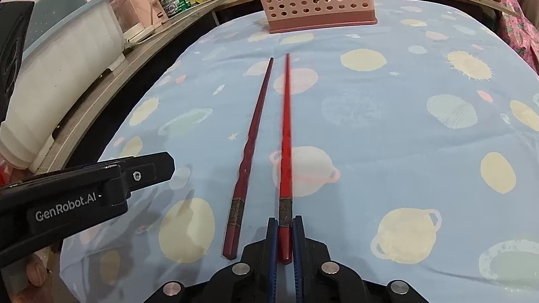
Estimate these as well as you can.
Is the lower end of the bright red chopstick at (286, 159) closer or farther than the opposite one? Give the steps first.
Ends: lower (284, 264); upper (287, 53)
Axis, upper to lower (right, down, forward): (-0.06, 0.75, -0.66)
Result: Closer.
